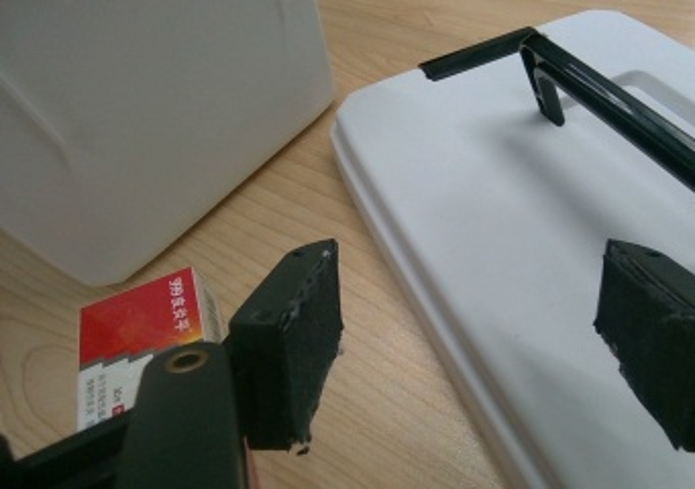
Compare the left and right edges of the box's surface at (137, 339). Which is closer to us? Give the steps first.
Normal (right, down, forward): [-0.22, -0.60, -0.77]
Result: Right
